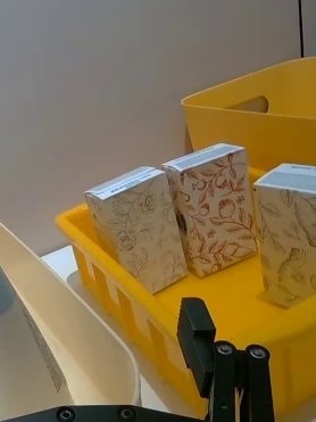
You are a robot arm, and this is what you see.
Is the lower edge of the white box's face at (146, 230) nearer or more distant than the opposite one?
more distant
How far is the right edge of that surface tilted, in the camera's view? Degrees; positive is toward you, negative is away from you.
-34
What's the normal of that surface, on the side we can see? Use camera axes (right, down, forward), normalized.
(0.57, 0.19, -0.80)
